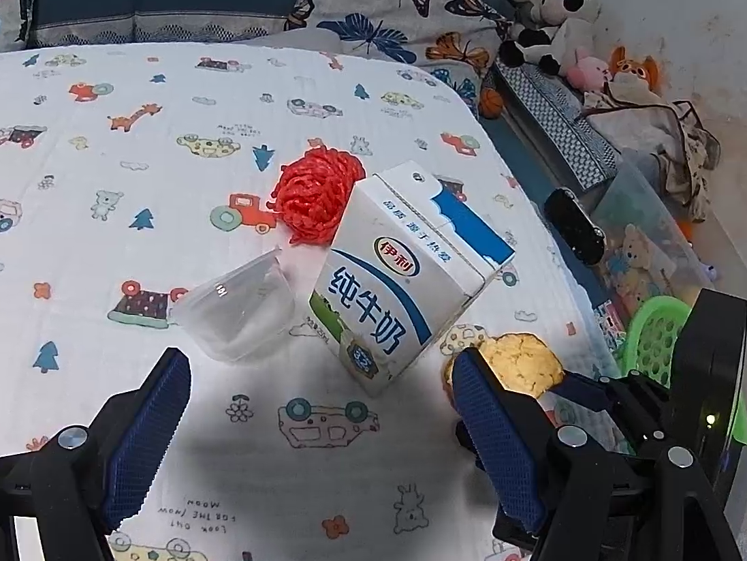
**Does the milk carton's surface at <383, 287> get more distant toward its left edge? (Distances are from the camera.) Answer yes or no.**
yes

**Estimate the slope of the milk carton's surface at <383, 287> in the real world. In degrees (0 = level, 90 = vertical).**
90°

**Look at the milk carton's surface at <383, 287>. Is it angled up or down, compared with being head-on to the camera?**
down

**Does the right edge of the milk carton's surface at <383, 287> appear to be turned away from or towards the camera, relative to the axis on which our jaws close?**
towards the camera

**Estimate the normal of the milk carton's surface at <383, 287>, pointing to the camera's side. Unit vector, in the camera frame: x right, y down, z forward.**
(-0.66, 0.45, -0.60)

